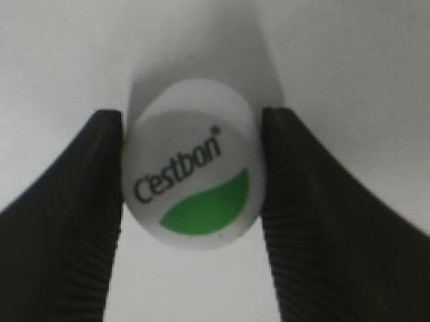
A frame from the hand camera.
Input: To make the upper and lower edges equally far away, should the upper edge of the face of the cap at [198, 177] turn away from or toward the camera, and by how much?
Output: turn it 18 deg away from the camera
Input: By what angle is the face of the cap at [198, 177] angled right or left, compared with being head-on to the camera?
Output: 10 deg left
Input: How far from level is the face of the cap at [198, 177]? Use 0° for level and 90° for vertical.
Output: 12 deg
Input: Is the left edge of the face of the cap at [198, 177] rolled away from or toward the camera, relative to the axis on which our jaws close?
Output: away from the camera
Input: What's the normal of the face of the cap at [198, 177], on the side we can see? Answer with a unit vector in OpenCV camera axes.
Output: [-0.13, 0.28, -0.95]
